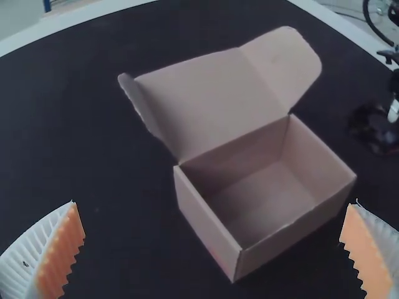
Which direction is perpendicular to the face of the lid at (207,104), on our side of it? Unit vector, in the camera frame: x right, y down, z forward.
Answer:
(0.16, -0.42, -0.89)
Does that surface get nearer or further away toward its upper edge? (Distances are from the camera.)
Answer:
further away
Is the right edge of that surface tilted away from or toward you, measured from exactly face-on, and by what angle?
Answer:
away from me by 12 deg
